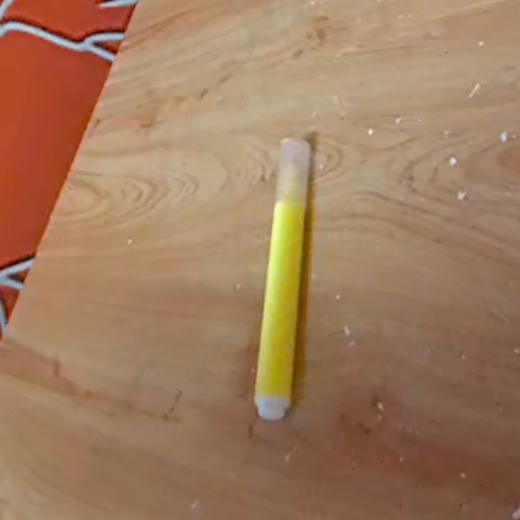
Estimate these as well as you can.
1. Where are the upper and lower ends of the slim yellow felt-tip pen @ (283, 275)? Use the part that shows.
(296, 138) and (270, 420)
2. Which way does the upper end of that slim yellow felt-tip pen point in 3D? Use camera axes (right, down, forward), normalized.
x=0.10, y=-0.86, z=0.49
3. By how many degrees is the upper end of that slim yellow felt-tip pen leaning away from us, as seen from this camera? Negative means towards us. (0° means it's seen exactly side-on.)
29
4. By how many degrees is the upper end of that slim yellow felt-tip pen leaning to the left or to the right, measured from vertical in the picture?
Right by 5 deg.
